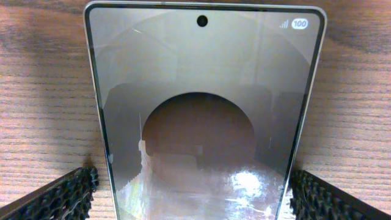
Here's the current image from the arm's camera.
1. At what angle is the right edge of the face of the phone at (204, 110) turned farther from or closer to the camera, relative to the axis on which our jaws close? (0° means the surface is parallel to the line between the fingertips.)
1° closer
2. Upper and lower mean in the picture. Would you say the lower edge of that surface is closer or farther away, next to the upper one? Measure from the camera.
farther away
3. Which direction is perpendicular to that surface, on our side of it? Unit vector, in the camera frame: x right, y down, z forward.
(-0.02, 0.35, -0.94)
